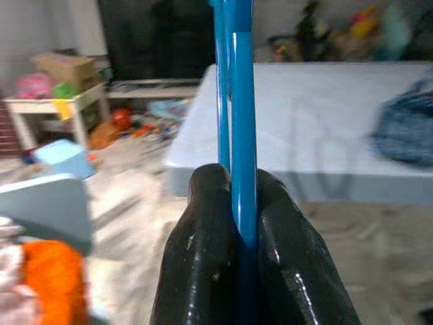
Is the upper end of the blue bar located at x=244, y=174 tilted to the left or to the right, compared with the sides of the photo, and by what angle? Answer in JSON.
{"direction": "left", "degrees": 1}

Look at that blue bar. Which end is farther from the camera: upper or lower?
The upper end

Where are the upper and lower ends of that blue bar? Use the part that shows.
x=241, y=32 and x=247, y=324

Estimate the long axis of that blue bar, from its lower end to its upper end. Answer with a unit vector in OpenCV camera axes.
x=0.01, y=-0.95, z=0.32

